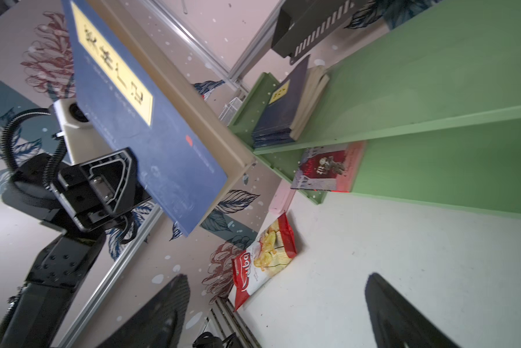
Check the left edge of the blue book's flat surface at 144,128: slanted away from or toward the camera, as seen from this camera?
Away

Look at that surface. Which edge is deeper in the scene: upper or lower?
Lower

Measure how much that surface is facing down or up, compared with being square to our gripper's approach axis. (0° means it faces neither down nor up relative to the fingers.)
4 degrees down

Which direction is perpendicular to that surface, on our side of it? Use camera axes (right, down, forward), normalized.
[-0.57, 0.44, -0.69]

